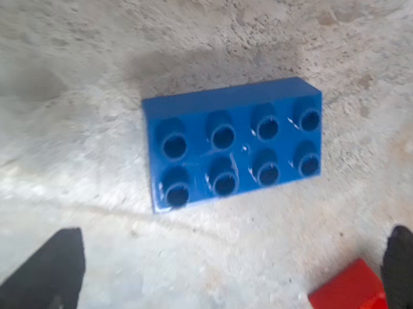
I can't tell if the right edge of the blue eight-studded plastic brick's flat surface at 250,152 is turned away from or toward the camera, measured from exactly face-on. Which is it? away from the camera
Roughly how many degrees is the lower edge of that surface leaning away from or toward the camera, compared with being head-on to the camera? 23° away from the camera
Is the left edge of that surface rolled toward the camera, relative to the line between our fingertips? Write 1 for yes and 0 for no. 1
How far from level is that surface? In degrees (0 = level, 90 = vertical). 6°
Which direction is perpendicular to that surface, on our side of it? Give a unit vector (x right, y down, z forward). [0.27, 0.37, -0.89]
